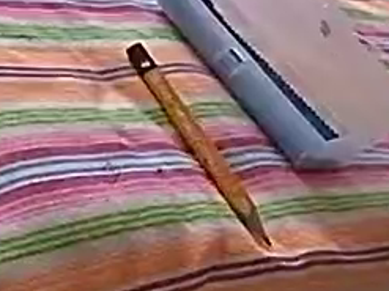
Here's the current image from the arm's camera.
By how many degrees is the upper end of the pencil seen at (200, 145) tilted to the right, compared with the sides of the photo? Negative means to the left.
-36
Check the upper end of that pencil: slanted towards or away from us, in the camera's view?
away from us
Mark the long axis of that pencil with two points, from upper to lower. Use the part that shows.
(128, 46) and (271, 245)
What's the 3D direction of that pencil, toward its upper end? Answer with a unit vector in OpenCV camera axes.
(-0.50, -0.70, 0.50)
